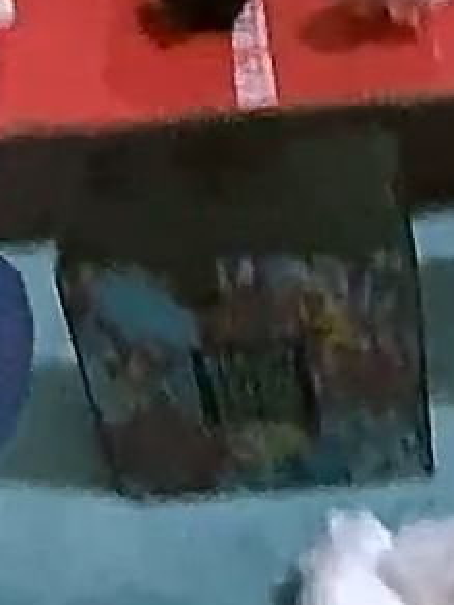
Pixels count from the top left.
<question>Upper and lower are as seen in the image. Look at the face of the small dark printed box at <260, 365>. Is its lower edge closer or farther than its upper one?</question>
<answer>Farther</answer>
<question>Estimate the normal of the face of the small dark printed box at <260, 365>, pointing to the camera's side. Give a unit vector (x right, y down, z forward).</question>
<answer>x=-0.01, y=0.62, z=-0.78</answer>
